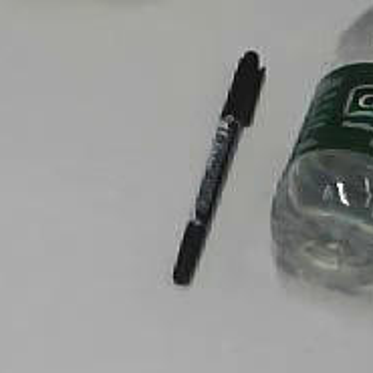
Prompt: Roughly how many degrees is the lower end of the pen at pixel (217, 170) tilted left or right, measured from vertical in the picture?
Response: 19 degrees left

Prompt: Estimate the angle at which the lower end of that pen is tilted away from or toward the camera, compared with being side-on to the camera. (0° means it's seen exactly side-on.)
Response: 40 degrees toward

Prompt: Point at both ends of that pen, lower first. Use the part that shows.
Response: (179, 284) and (256, 53)

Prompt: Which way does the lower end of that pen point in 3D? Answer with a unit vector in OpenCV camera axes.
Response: x=-0.26, y=0.74, z=-0.62

